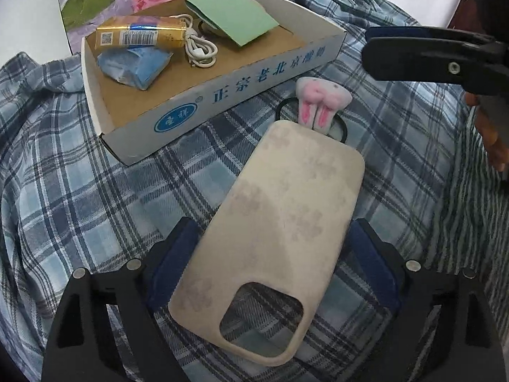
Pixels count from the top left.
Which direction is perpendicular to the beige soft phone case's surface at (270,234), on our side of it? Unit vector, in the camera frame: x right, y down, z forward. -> [0.02, -0.39, -0.92]
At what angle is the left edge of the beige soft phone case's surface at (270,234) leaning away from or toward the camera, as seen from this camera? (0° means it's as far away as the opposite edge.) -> 5° toward
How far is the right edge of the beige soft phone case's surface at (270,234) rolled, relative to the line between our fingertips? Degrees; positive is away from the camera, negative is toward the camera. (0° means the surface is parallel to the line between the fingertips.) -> 5
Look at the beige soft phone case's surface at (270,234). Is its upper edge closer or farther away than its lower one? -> farther away
